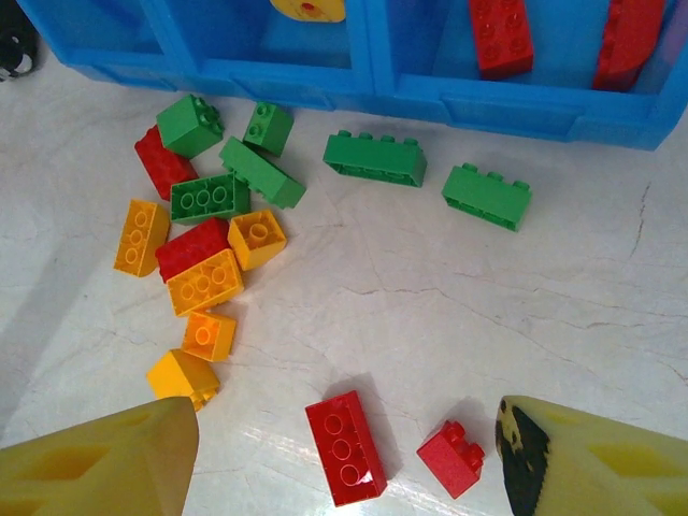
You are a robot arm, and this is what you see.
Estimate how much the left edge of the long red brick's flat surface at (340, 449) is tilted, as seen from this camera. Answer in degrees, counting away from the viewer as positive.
18
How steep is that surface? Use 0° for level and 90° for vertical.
5 degrees
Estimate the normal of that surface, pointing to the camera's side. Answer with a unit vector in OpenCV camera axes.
[-0.29, -0.17, -0.94]
